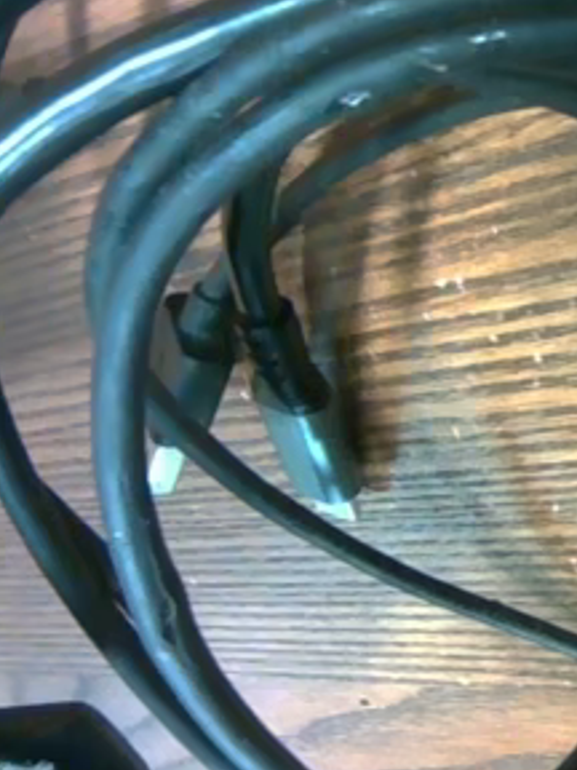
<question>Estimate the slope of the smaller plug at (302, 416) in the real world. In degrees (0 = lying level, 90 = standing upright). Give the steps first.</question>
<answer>Ends: upper (260, 307); lower (344, 522)
Axis, lower to upper (right, down, forward): (-0.28, -0.78, -0.55)
Up: (-0.68, 0.51, -0.53)
Result: 5 deg</answer>
